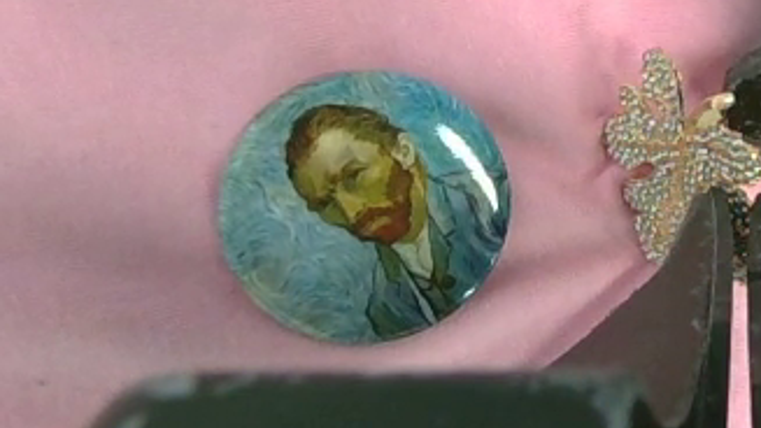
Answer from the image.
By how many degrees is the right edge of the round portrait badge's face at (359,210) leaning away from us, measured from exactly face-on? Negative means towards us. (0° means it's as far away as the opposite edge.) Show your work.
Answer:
Normal (right, down, forward): [0.02, 0.09, -1.00]
Result: 0
